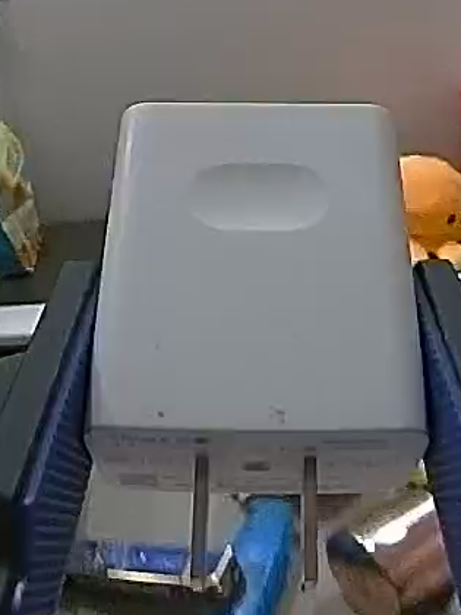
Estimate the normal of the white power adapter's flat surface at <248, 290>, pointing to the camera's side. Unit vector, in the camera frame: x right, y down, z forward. (-0.02, -0.48, -0.88)
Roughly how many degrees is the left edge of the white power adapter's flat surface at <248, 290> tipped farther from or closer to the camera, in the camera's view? farther from the camera by 1°
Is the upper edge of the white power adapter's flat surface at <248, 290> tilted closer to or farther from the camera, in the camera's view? farther from the camera
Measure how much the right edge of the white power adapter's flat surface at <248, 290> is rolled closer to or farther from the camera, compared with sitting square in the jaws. closer to the camera by 1°
